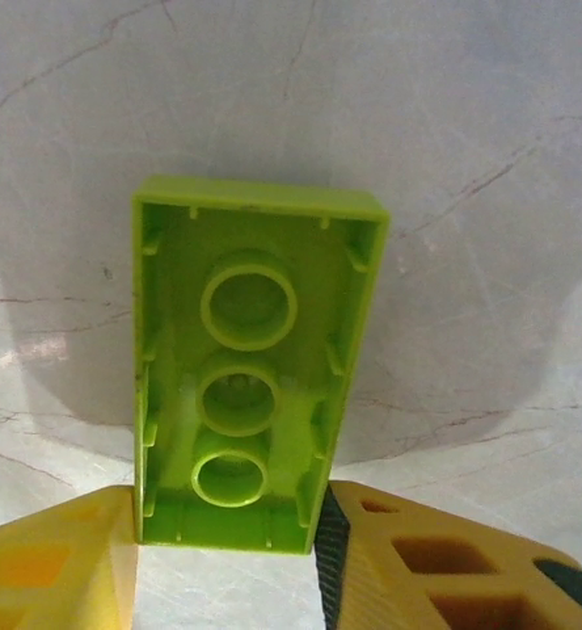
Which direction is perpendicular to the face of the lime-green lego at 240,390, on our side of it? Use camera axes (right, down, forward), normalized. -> (0.07, 0.44, -0.89)
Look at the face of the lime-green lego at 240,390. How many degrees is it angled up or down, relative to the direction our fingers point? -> 0°
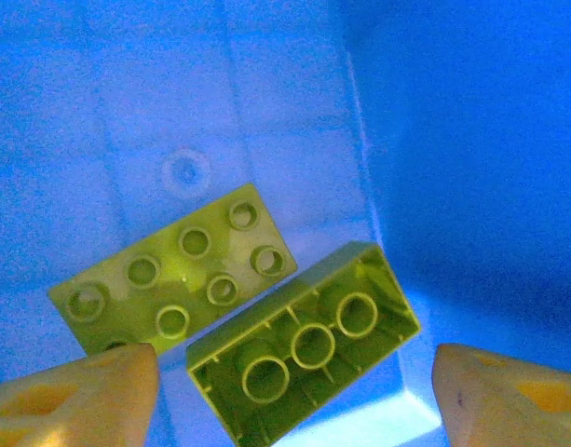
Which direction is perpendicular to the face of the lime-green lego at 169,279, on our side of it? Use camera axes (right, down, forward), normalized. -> (0.33, -0.01, -0.94)
